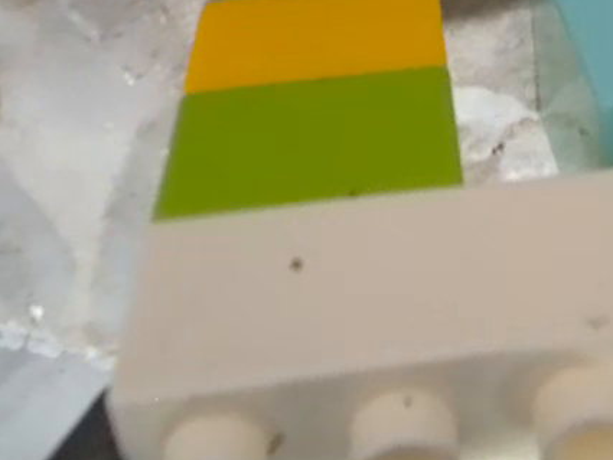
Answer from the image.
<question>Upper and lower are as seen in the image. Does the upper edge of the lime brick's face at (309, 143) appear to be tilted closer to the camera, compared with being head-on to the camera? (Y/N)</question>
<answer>N</answer>
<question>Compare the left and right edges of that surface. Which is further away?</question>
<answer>left</answer>
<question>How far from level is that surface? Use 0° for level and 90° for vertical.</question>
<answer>88 deg</answer>
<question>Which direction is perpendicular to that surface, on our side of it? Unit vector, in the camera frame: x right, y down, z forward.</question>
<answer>(-0.14, -0.70, -0.70)</answer>
